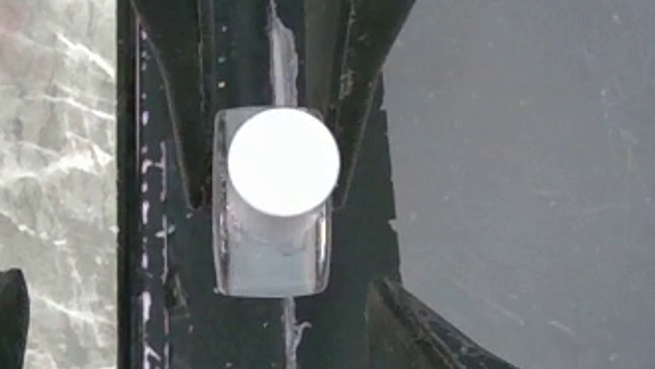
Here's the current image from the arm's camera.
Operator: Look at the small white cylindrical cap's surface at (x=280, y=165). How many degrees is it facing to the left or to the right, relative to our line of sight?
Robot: to the right by 6 degrees
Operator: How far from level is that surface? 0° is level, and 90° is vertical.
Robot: 10 degrees
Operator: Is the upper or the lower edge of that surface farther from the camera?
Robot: the upper edge
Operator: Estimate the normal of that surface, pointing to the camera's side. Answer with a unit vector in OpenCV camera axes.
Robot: x=0.15, y=-0.19, z=-0.97
